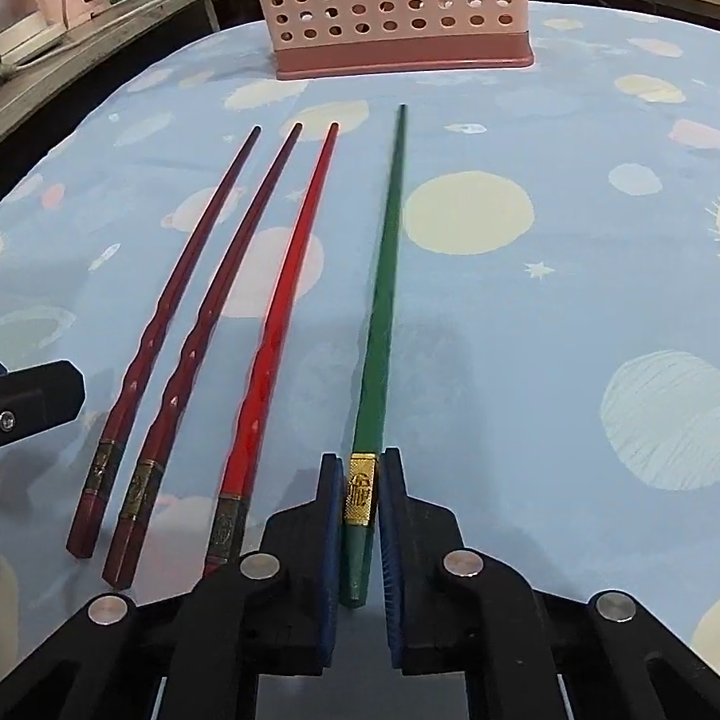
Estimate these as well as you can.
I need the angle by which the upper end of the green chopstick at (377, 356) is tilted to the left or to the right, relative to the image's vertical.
6 degrees right.
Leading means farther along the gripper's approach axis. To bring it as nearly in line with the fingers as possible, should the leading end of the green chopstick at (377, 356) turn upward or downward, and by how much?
Turn it 38 degrees down.
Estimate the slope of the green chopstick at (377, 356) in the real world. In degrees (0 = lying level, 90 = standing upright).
1 degree.
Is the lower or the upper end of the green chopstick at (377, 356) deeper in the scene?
Upper.
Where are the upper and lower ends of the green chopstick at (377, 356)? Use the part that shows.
(403, 105) and (348, 607)
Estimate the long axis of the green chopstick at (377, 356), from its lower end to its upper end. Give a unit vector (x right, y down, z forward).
[0.11, -0.80, 0.59]
